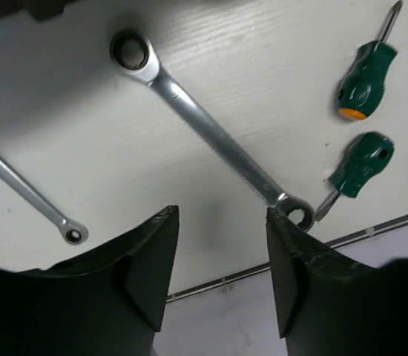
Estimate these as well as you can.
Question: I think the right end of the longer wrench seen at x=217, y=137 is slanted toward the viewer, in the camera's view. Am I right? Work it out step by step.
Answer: Ends: right x=309, y=228; left x=115, y=36
Axis, left to right (right, down, forward): (0.72, 0.66, 0.22)
Result: nope

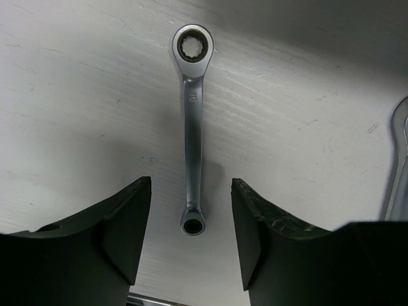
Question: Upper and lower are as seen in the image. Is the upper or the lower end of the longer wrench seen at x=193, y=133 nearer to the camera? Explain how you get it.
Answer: Ends: upper x=193, y=24; lower x=192, y=235
Axis, lower to upper (right, down, forward): (0.02, -0.92, -0.40)
Result: the upper end

